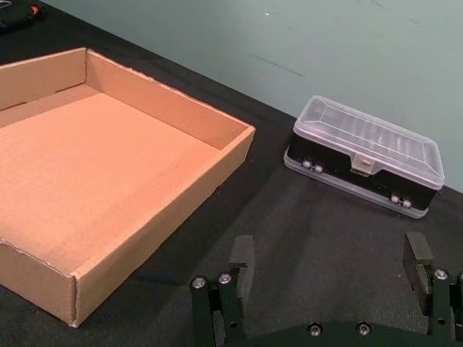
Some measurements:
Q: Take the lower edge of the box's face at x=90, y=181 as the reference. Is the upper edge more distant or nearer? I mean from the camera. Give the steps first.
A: Normal (right, down, forward): x=0.22, y=-0.76, z=-0.61
Result: more distant
